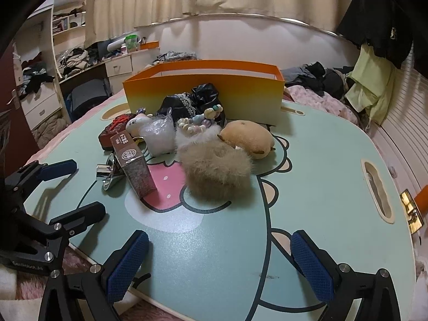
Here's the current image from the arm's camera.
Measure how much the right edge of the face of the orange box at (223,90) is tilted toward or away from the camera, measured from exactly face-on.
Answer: toward the camera by 12 degrees
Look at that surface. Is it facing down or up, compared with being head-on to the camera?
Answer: down
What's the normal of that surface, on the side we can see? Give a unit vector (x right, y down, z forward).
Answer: [-0.24, 0.68, -0.69]
